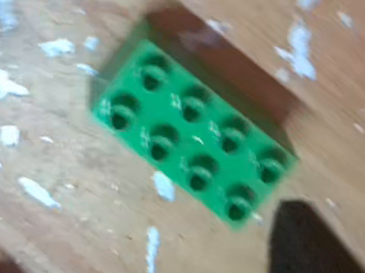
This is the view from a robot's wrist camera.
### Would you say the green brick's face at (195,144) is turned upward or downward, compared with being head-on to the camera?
down

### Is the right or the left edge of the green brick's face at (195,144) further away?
right

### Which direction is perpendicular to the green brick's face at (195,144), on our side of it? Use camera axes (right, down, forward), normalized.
x=0.13, y=0.49, z=-0.86

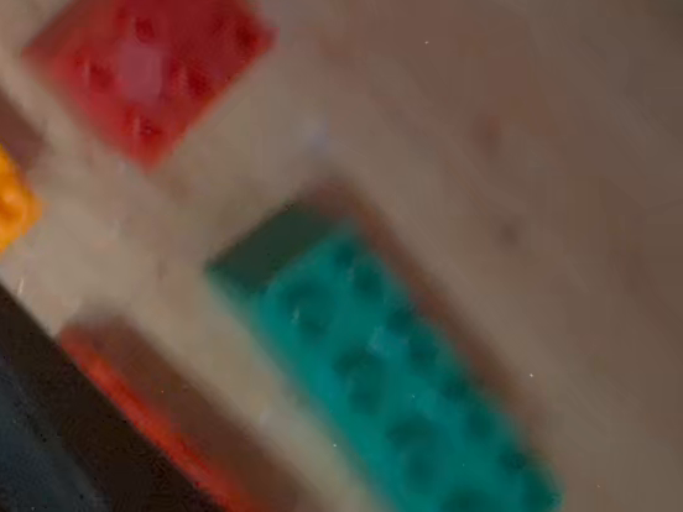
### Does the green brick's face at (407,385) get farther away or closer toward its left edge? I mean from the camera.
closer

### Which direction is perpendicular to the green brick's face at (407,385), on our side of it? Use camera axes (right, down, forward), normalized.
x=0.56, y=0.17, z=-0.81

